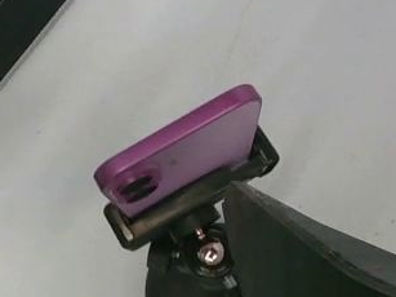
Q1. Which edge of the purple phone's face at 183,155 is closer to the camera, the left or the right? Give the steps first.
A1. Normal (right, down, forward): x=0.51, y=0.79, z=-0.34
Result: Left

